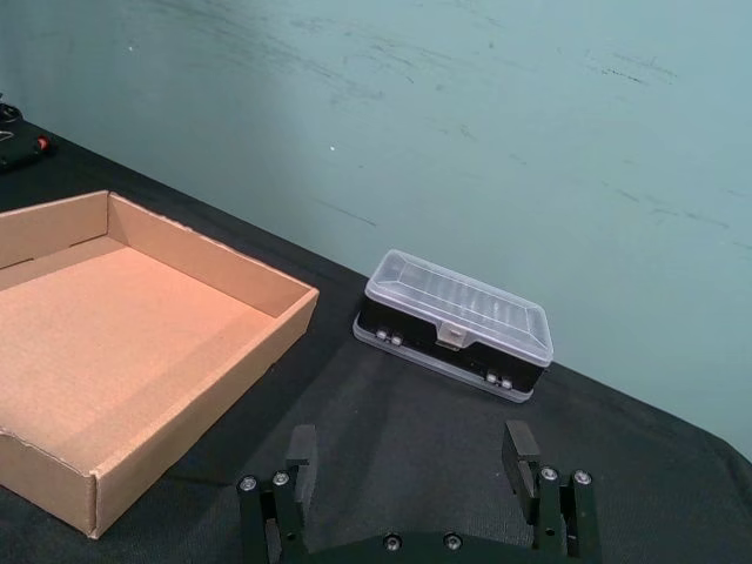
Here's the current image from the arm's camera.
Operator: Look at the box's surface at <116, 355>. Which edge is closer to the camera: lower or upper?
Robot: The lower edge
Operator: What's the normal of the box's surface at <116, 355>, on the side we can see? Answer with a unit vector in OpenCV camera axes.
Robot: (0.31, -0.83, -0.45)
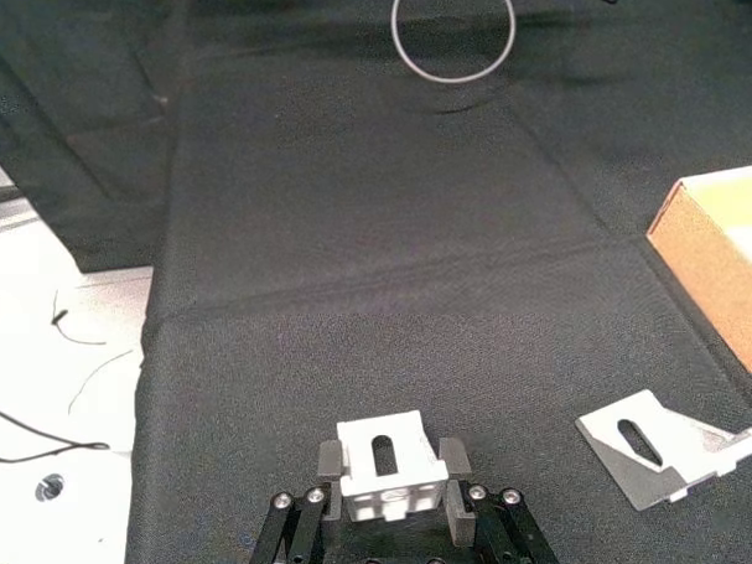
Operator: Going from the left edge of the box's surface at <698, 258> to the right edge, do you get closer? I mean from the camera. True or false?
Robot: True
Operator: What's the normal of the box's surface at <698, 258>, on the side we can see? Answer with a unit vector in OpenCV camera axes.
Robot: (-0.98, 0.18, -0.11)
